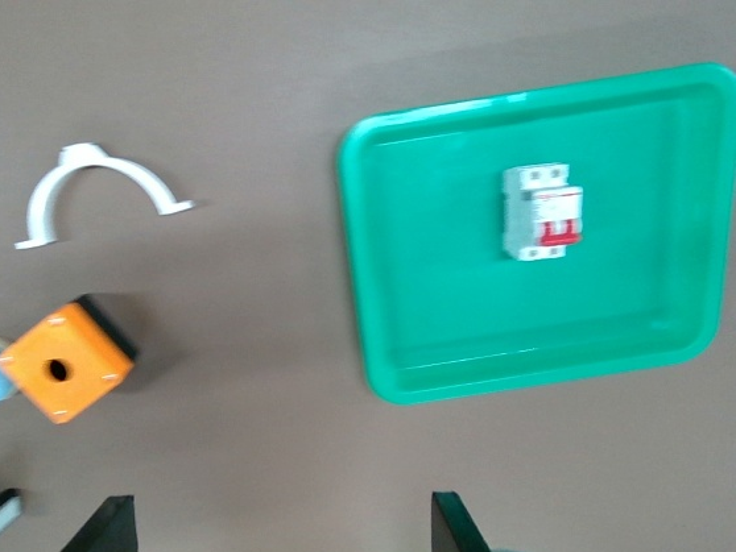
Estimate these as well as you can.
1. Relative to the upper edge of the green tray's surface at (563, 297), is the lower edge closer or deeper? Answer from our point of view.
Deeper.
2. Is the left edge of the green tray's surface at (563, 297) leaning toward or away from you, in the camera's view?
Toward me.
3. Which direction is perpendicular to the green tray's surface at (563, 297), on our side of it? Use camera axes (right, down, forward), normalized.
(0.12, 0.24, -0.96)
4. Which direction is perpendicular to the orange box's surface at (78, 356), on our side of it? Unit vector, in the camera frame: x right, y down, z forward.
(0.12, 0.23, -0.97)
